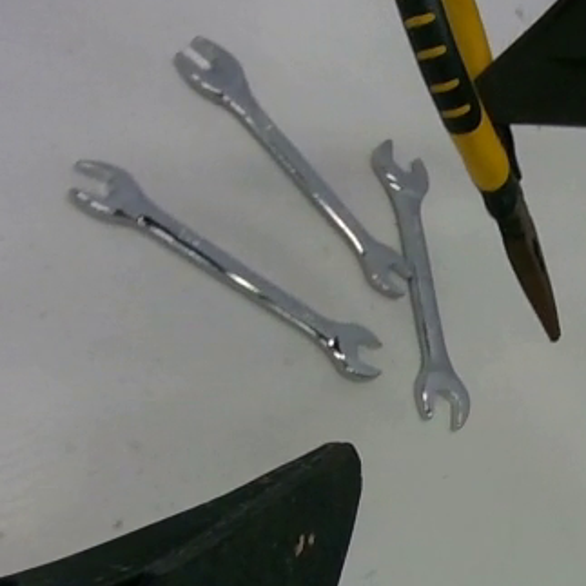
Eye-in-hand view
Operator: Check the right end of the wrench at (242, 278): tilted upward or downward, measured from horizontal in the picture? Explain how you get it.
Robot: Ends: right (382, 368); left (71, 170)
Result: Downward
